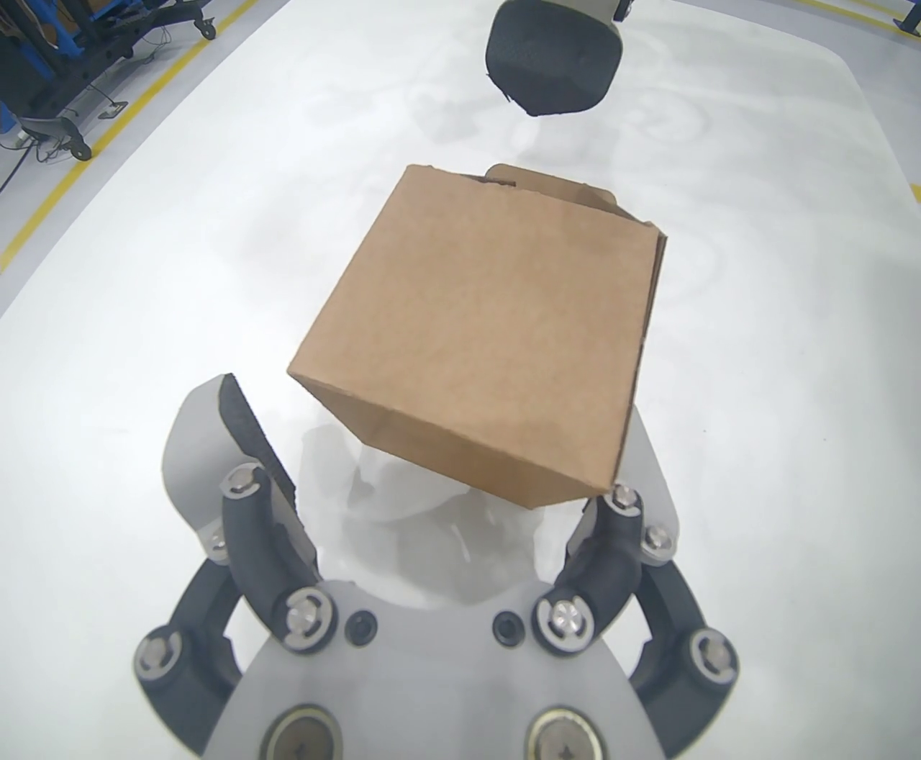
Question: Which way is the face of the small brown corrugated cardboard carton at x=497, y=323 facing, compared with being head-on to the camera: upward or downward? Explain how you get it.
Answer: Normal (right, down, forward): x=-0.02, y=-0.39, z=-0.92
Result: up

